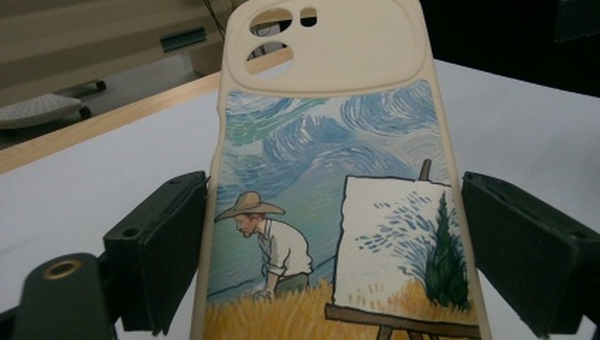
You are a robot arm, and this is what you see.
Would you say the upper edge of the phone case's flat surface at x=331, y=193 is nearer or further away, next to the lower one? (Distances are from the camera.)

further away

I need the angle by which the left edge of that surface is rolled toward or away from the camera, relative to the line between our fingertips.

away from the camera by 3°

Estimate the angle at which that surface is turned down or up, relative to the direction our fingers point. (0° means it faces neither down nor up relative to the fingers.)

up by 42°

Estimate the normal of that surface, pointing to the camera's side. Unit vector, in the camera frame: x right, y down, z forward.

[-0.06, -0.39, -0.92]

